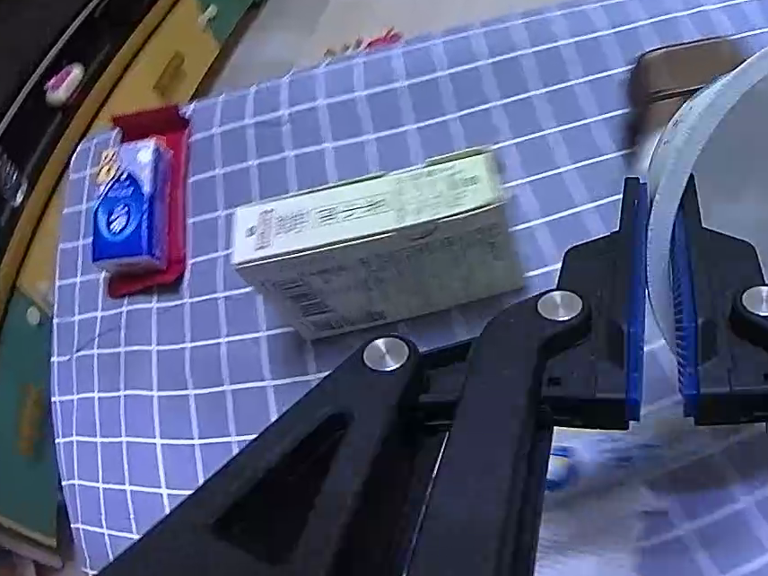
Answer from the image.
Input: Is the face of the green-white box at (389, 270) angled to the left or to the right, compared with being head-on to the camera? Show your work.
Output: Normal (right, down, forward): (0.09, 0.85, -0.53)
Result: right
